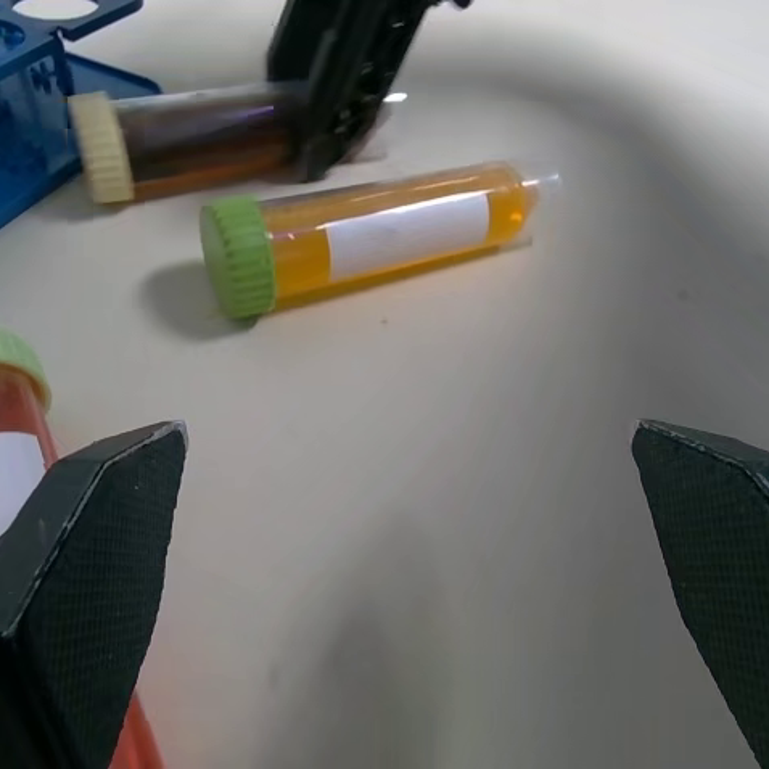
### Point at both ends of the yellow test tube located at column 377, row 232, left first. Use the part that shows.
column 209, row 275 and column 554, row 188

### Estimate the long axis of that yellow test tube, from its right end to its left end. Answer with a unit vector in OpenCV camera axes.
[-0.87, 0.31, -0.40]

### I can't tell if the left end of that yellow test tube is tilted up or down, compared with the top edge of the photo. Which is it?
down

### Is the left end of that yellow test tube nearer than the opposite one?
yes

